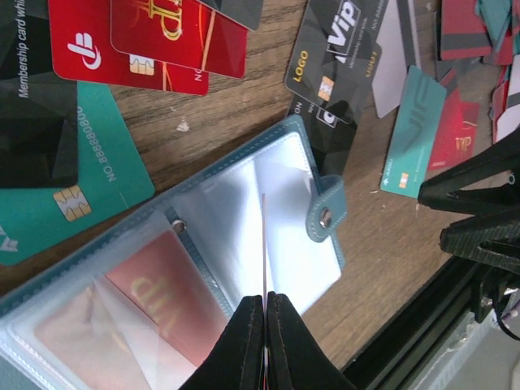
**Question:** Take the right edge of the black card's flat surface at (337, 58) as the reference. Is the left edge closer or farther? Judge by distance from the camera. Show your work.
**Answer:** Normal (right, down, forward): [0.58, 0.19, -0.79]
Result: closer

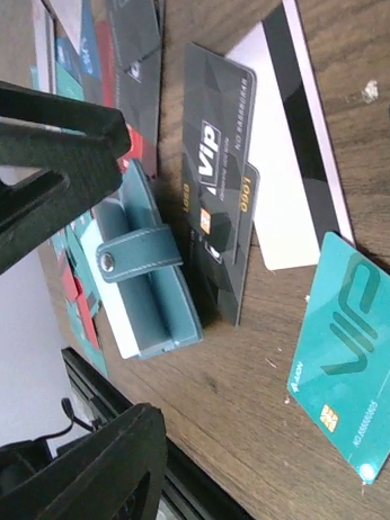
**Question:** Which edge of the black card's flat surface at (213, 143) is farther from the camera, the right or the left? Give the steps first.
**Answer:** Normal (right, down, forward): [-0.88, 0.24, -0.41]
Result: the left edge

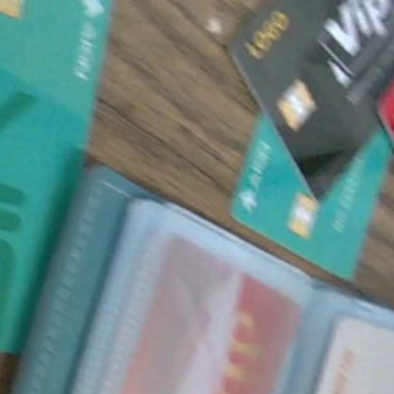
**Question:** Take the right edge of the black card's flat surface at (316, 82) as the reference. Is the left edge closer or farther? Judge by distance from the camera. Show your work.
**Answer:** Normal (right, down, forward): [0.70, -0.08, -0.71]
Result: closer

